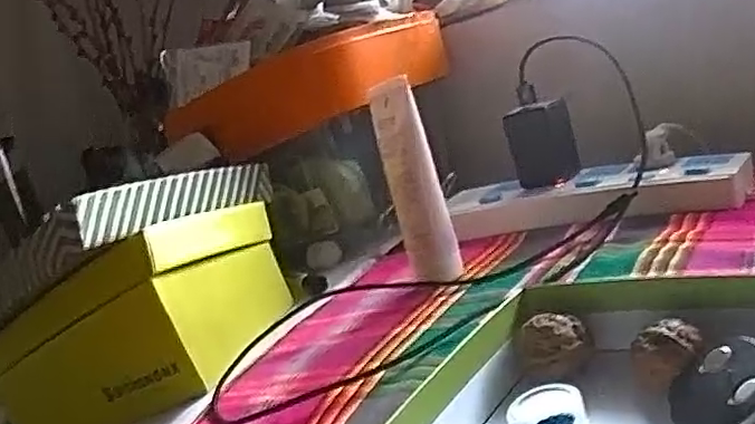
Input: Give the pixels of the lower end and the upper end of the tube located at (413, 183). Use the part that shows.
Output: (443, 285) and (386, 81)
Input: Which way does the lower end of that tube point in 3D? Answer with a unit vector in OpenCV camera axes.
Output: x=0.32, y=0.94, z=0.10
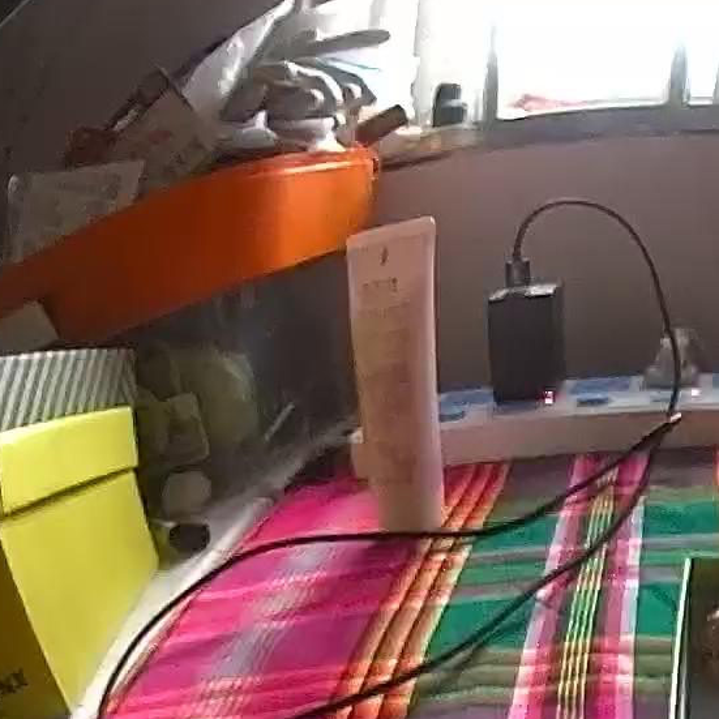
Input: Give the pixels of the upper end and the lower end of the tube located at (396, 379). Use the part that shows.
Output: (389, 223) and (415, 535)
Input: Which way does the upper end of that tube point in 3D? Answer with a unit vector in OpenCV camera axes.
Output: x=-0.17, y=-0.98, z=-0.07
